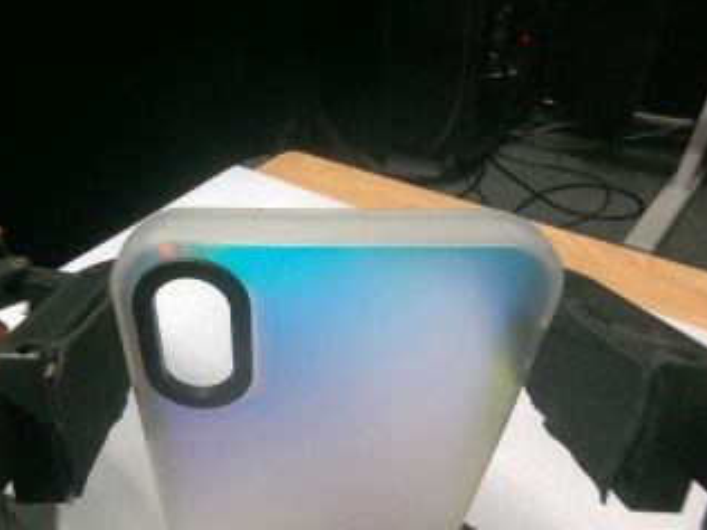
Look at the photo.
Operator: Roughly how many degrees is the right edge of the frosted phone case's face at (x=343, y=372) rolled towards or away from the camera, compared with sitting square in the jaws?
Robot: 0°
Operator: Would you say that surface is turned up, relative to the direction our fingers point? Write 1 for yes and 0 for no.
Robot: 0
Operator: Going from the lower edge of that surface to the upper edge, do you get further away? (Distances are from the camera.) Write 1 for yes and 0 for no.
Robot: 0
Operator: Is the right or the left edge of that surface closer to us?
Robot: the left edge
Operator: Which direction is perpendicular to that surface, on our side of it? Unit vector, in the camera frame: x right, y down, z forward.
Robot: (0.15, 0.50, -0.86)
